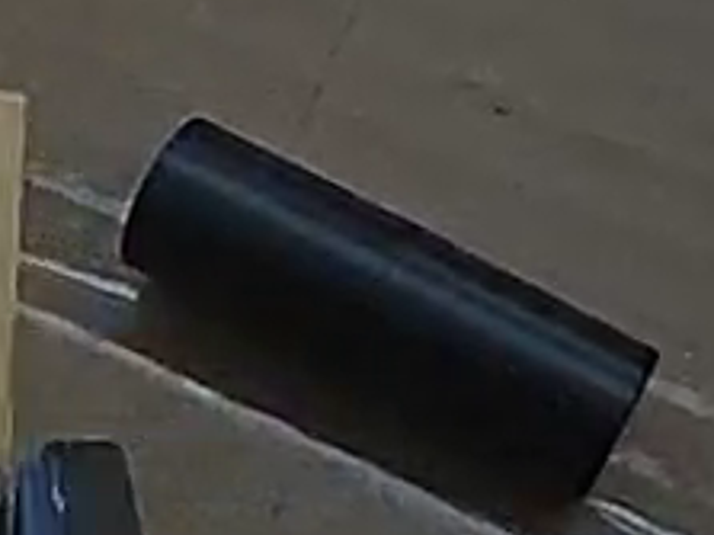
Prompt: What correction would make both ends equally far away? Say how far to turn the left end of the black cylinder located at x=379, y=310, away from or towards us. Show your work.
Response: Ends: left x=143, y=177; right x=615, y=443
Axis, right to left (right, down, forward): (-0.87, -0.49, 0.09)
Result: turn it 4° towards us

